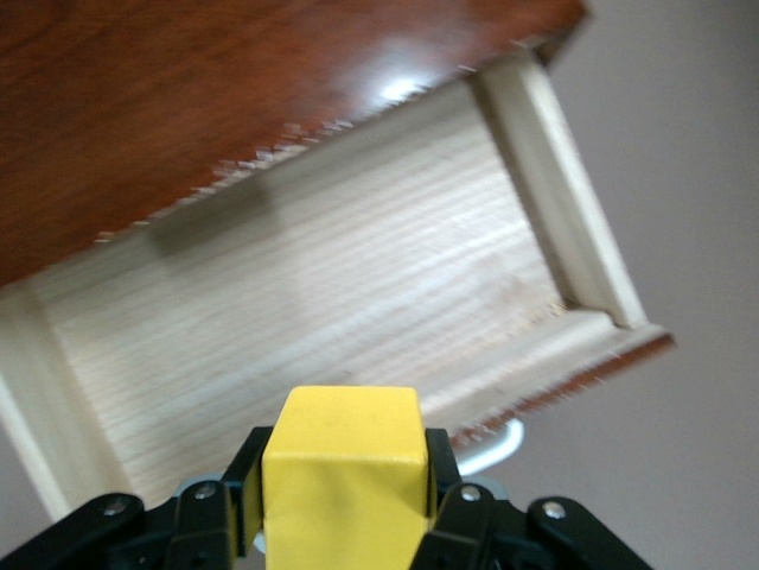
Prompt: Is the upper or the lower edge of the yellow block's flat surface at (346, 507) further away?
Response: The lower edge.

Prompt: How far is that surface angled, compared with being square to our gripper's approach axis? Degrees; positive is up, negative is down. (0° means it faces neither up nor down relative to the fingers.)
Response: -4

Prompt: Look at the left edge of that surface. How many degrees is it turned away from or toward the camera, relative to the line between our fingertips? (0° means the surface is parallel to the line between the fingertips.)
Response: 1° toward the camera.

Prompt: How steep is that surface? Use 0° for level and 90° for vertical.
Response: 9°.

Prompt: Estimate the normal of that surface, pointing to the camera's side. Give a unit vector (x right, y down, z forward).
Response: [0.02, 0.18, -0.98]

